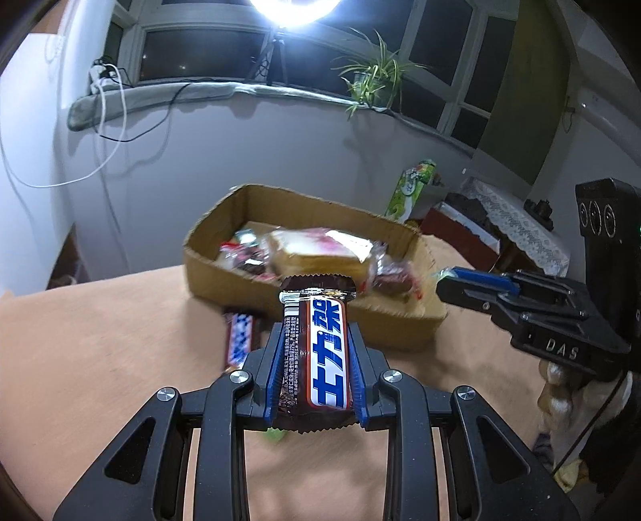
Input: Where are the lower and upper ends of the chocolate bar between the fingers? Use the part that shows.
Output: [316, 432] and [316, 275]
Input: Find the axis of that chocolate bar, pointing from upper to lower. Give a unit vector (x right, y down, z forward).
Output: (0.02, 0.72, -0.70)
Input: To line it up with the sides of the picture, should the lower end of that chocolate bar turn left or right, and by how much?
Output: 0°.
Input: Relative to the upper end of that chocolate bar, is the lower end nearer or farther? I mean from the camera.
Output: Nearer.
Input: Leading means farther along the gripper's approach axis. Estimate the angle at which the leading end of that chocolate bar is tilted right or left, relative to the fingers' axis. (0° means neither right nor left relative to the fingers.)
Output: 0°.
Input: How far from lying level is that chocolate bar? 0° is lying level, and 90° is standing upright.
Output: 5°.
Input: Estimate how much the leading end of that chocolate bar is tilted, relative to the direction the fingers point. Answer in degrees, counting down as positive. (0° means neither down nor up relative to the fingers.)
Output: -32
